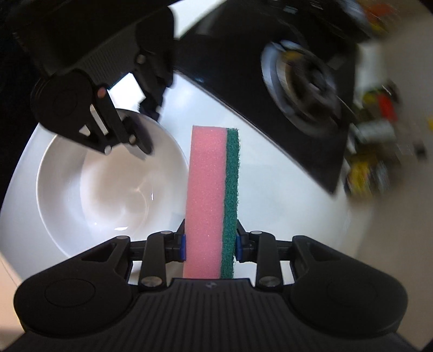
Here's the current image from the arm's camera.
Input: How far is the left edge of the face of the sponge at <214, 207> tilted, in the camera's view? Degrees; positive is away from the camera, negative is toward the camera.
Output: 0
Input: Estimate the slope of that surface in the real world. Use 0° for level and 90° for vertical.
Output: 20 deg
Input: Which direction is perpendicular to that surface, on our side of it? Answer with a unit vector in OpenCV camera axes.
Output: (0.01, -0.15, -0.99)
